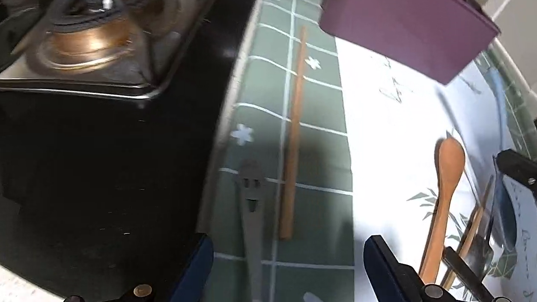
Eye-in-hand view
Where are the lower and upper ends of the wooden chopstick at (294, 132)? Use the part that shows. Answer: (284, 239) and (304, 25)
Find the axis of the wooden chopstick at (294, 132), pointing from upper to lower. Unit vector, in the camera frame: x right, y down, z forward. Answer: (-0.13, 0.84, -0.53)
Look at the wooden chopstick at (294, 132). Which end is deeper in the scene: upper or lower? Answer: upper
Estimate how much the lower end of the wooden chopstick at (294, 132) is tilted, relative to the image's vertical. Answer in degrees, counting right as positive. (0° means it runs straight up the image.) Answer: -5
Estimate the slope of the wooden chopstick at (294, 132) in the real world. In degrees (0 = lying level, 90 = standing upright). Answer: 0°
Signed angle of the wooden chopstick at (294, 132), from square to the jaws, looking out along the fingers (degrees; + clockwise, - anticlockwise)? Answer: 7
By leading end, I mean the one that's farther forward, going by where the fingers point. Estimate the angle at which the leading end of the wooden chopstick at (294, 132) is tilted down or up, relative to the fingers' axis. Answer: up by 46°
